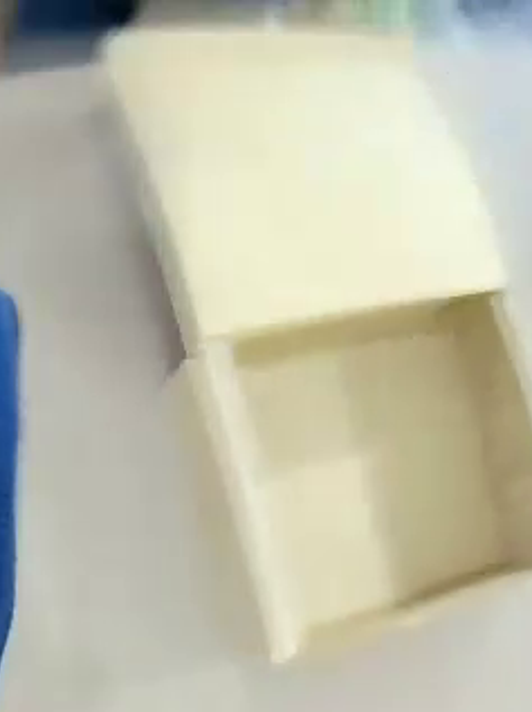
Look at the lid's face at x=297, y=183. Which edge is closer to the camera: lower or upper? The lower edge.
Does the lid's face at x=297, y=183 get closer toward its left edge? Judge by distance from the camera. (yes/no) Yes.
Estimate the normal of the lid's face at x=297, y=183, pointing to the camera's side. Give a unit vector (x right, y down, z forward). [0.38, -0.29, -0.88]
